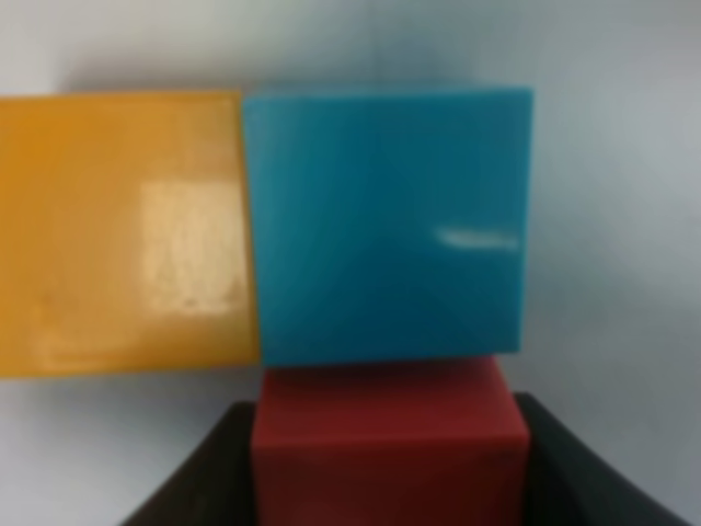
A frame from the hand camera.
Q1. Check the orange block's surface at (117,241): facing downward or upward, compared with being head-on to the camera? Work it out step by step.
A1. Normal (right, down, forward): [0.07, 0.19, -0.98]
Result: downward

